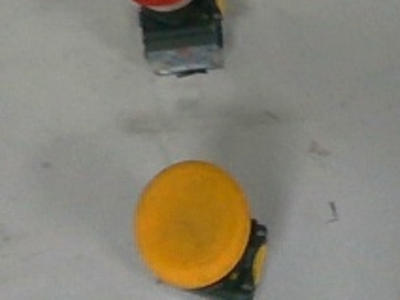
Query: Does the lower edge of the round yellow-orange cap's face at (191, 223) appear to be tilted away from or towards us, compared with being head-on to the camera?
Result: Towards us
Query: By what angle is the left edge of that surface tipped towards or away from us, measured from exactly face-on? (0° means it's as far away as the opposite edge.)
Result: Away from us by 11°
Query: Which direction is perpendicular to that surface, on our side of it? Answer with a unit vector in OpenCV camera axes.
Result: x=-0.18, y=-0.36, z=-0.92
